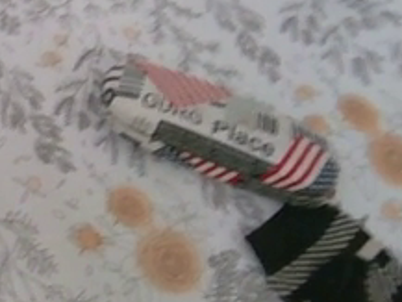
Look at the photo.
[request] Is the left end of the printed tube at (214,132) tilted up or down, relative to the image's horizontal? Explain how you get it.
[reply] Ends: left (101,80); right (340,190)
Result: Up
